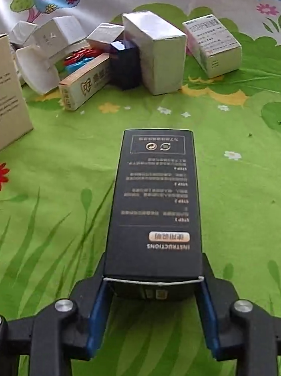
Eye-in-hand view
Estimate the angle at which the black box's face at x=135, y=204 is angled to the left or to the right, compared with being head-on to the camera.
5 degrees to the left.

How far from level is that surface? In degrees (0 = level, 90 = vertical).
5 degrees.

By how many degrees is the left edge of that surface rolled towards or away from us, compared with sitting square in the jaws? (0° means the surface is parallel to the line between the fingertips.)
0 degrees.

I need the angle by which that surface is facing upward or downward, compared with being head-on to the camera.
31 degrees upward.

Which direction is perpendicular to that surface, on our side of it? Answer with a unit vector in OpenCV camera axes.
[-0.05, -0.57, -0.82]

